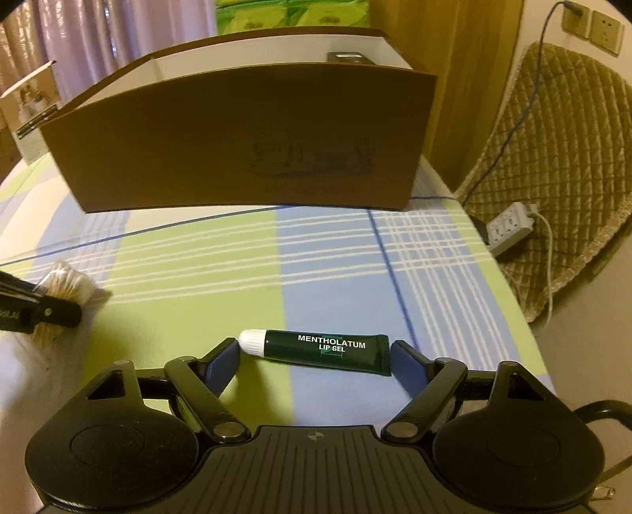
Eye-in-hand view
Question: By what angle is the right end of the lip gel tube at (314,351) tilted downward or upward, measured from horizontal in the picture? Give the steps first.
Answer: Ends: right (392,356); left (237,341)
Result: 5° downward.

